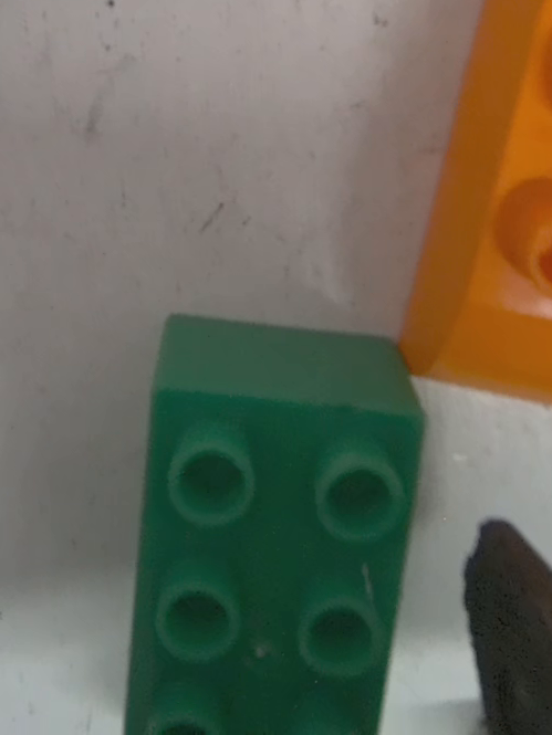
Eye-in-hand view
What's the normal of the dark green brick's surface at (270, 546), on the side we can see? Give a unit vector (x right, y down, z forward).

[0.07, 0.42, -0.90]

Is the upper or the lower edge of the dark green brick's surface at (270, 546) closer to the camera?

Upper

